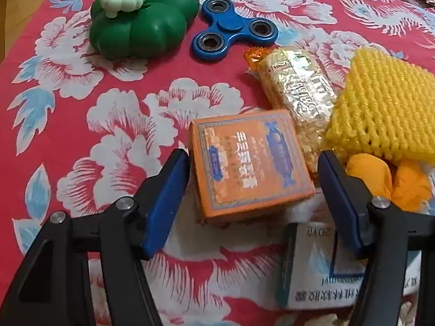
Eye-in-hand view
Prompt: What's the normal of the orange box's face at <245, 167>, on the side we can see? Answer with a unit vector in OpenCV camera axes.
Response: [0.04, -0.29, -0.96]

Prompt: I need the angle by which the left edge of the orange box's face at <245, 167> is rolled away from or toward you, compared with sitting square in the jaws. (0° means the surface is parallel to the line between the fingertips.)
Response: toward by 10 degrees

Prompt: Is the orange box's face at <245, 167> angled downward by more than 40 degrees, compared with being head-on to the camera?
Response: nope

